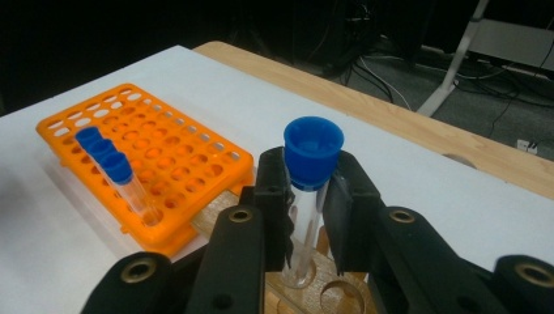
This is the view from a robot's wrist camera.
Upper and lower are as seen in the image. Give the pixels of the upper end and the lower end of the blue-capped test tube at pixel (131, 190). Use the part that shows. (107, 155) and (155, 224)
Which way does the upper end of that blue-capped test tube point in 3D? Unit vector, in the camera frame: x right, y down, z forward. (-0.05, -0.68, -0.73)
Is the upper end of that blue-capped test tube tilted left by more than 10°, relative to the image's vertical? yes
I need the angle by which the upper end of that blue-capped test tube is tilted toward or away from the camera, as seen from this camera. toward the camera by 45°
